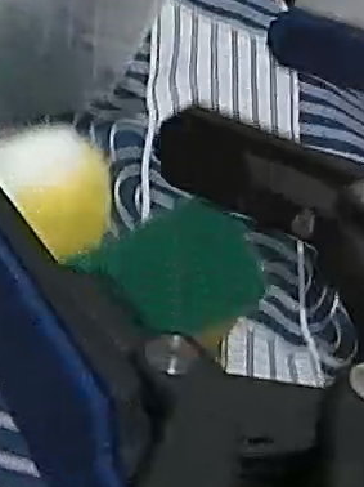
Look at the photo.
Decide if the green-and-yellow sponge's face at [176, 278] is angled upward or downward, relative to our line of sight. up
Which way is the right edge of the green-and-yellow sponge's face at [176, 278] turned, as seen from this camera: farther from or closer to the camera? farther
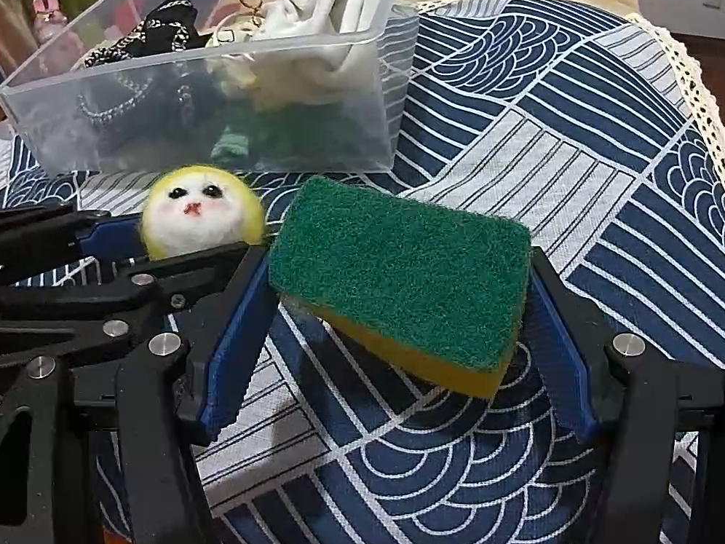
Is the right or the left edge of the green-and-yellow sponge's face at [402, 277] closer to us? right
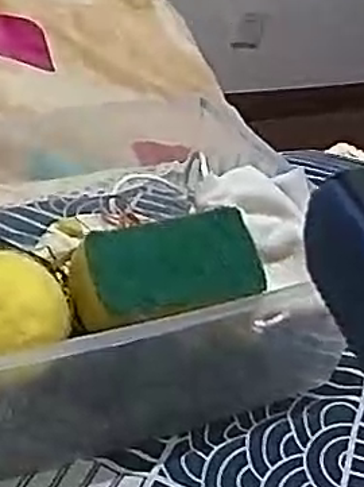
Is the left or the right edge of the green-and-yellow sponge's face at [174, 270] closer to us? left
